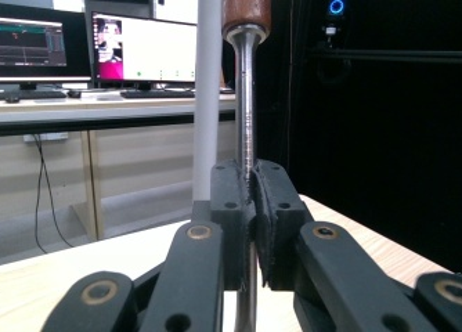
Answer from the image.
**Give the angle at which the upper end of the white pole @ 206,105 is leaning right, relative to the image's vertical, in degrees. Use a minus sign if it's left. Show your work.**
Ends: upper 209,0; lower 202,200
Result: 2

